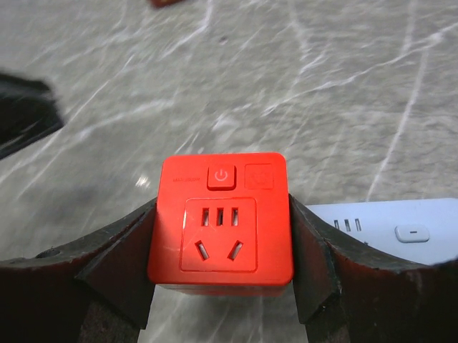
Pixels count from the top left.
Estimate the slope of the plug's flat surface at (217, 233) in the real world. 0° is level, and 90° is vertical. 2 degrees
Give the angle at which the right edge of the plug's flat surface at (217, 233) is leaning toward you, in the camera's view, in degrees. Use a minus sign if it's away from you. 9
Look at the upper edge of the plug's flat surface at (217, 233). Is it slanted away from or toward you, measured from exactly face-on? Away
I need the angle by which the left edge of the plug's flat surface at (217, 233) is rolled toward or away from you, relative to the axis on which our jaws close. Away by 4 degrees
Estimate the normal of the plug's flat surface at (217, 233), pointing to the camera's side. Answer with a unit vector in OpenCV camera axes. [-0.10, -0.55, -0.83]
